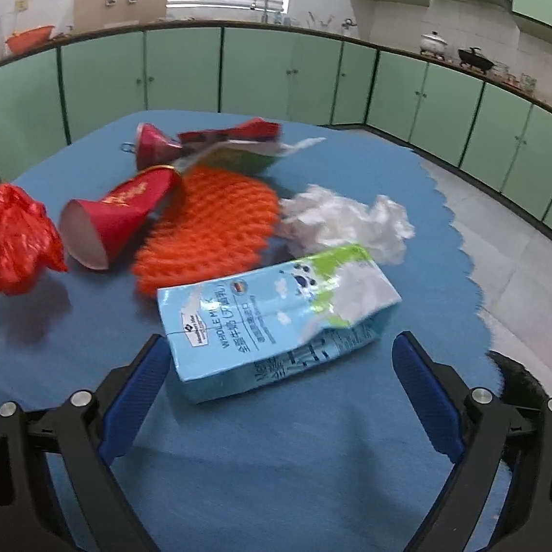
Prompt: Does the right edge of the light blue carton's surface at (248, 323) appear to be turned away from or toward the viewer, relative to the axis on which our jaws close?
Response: away

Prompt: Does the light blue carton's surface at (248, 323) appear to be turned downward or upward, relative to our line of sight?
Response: up

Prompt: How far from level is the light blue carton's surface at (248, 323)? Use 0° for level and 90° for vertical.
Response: 10 degrees

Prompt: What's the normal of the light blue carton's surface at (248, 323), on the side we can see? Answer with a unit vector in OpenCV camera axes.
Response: [0.17, -0.59, -0.79]

